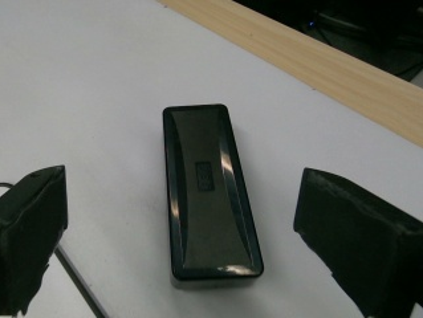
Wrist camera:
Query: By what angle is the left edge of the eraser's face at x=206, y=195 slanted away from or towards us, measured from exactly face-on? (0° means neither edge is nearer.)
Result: 7° towards us
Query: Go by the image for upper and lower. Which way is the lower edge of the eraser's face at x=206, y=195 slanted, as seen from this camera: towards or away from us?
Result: Towards us
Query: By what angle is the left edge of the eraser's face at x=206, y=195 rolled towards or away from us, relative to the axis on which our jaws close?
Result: 4° away from us
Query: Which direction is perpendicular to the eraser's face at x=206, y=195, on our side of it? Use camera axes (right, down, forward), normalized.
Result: [0.12, -0.53, -0.84]
